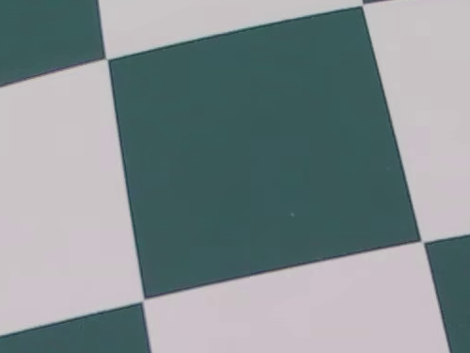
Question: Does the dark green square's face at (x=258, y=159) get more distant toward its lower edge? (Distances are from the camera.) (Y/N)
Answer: N

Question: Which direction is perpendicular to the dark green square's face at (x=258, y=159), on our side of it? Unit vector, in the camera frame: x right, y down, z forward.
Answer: [-0.11, -0.36, -0.93]

